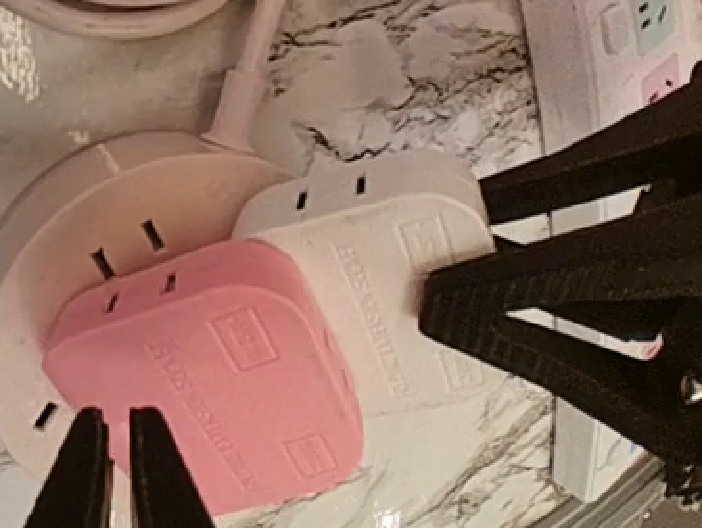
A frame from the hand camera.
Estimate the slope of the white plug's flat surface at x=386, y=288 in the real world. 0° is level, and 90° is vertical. 39°.
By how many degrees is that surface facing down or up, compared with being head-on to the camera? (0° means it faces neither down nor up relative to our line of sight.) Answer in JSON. {"direction": "down", "degrees": 42}
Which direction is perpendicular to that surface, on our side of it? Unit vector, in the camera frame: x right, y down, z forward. x=-0.02, y=0.64, z=-0.77
